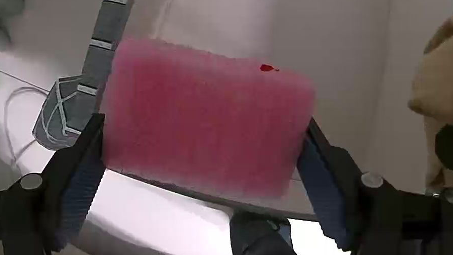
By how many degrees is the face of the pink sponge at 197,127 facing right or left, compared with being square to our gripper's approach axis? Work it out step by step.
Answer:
Normal (right, down, forward): (0.09, 0.35, -0.93)
Fingers: (-0.09, -0.52, 0.85)
Result: 0°.
